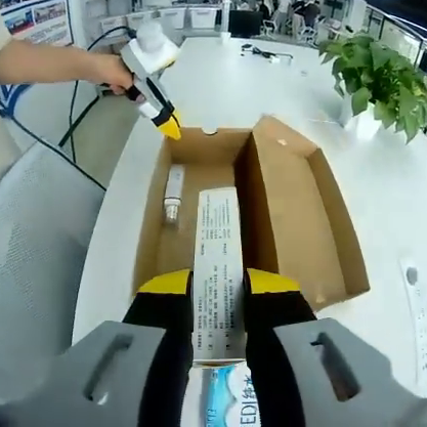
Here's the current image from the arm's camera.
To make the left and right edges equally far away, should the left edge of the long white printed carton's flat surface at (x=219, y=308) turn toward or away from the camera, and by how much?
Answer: Turn it toward the camera by 4°.
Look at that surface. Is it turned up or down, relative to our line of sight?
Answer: Up.
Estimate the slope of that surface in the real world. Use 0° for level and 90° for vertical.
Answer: 8°.
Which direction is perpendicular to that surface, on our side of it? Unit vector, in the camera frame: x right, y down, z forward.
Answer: [-0.08, -0.62, -0.78]
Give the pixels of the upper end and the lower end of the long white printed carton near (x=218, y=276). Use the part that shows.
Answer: (x=216, y=187) and (x=220, y=364)
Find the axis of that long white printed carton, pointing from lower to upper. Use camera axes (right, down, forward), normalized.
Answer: [0.00, -0.81, 0.59]
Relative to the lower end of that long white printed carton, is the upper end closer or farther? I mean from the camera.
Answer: Farther.
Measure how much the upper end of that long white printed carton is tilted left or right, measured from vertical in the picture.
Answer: Left by 1°.
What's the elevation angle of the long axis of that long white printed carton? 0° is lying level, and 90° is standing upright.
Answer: 3°.
